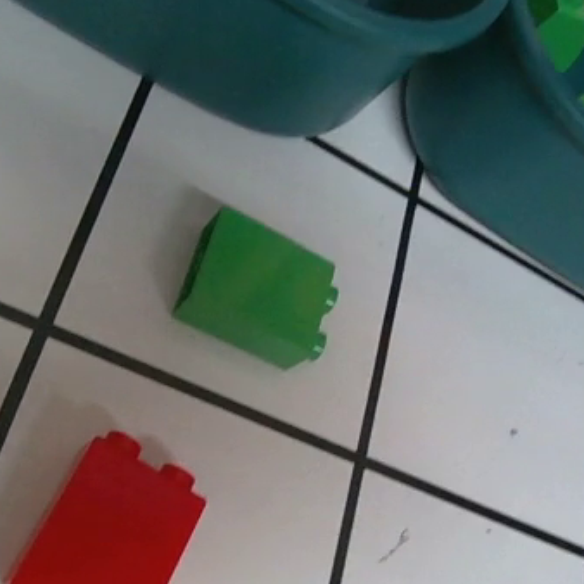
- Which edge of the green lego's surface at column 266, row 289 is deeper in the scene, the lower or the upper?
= Upper
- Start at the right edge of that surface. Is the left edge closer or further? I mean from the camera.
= Closer
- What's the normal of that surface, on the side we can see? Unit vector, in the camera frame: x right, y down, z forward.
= x=0.47, y=-0.34, z=-0.82
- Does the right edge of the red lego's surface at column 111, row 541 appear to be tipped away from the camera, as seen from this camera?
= Yes
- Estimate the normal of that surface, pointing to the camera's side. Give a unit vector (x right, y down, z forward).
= x=0.47, y=-0.36, z=-0.81
